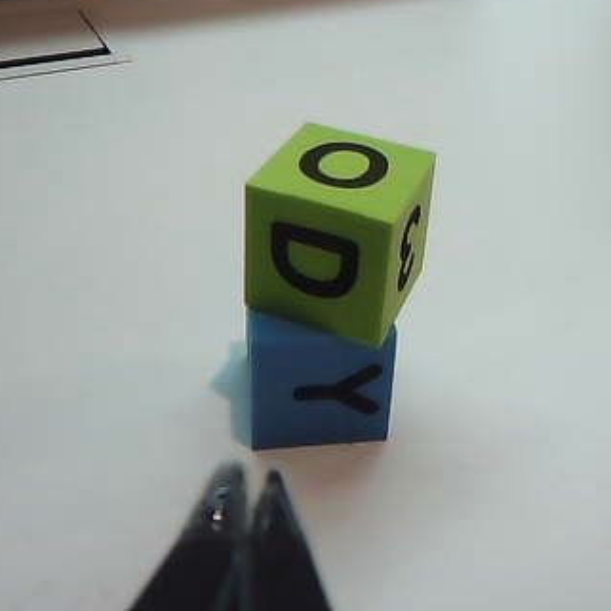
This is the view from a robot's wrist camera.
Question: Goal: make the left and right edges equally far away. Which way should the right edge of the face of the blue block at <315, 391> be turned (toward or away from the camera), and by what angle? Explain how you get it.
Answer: Normal (right, down, forward): x=0.09, y=0.64, z=-0.76
Result: turn it 8° toward the camera

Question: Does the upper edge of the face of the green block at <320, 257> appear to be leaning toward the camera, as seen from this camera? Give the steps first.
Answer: Normal (right, down, forward): x=-0.39, y=0.57, z=-0.72
Result: yes

